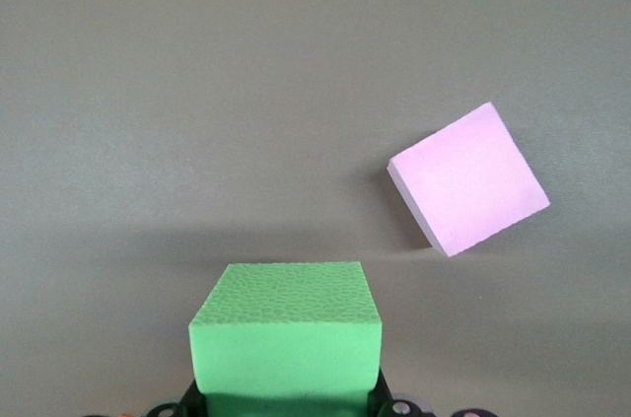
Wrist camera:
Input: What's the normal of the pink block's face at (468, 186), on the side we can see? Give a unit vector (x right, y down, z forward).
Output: x=-0.14, y=0.03, z=-0.99
